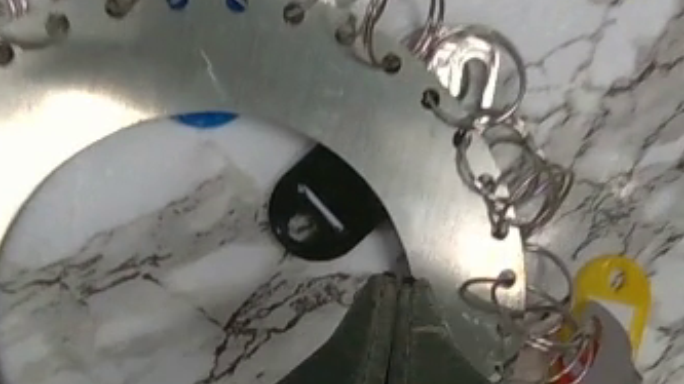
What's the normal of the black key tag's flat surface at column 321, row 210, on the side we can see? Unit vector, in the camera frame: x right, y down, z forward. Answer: [0.14, 0.17, -0.97]
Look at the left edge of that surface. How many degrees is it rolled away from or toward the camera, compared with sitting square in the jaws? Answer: 15 deg toward.
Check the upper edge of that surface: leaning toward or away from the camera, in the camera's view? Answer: Toward.
